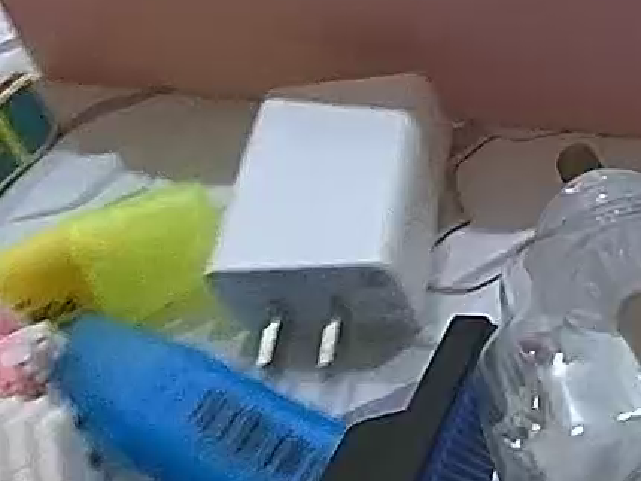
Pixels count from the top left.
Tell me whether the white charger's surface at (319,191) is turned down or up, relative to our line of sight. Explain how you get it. Normal (right, down, forward): (-0.35, -0.61, -0.71)
Result: up
